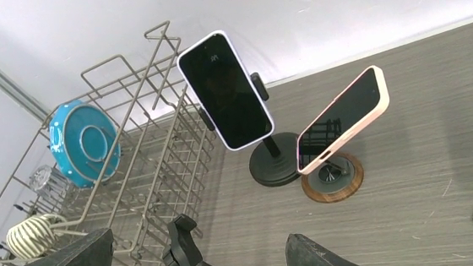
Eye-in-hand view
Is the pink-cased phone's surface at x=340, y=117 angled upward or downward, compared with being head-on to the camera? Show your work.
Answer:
Normal (right, down, forward): x=-0.88, y=-0.37, z=-0.28
Result: Up.
